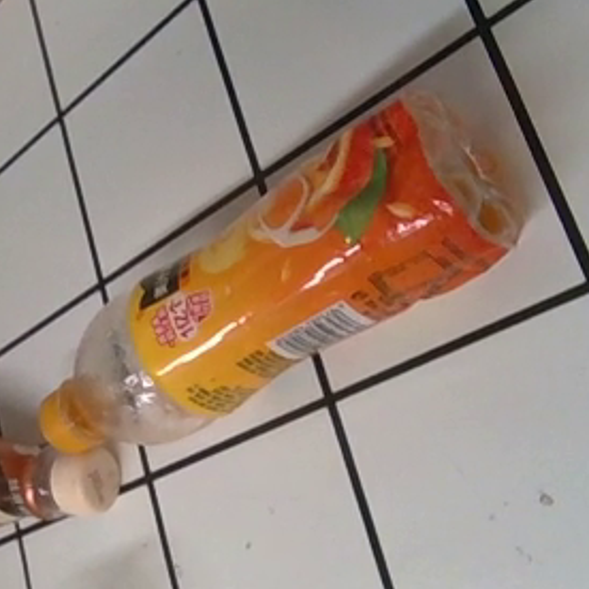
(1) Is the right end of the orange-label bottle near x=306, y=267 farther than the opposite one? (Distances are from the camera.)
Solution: No
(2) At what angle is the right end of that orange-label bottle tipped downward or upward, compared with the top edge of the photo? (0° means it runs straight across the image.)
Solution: Up by 32°
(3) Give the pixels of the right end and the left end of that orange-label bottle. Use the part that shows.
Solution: x=486, y=155 and x=144, y=368
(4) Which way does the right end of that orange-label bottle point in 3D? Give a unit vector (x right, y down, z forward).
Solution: x=0.77, y=-0.47, z=-0.43
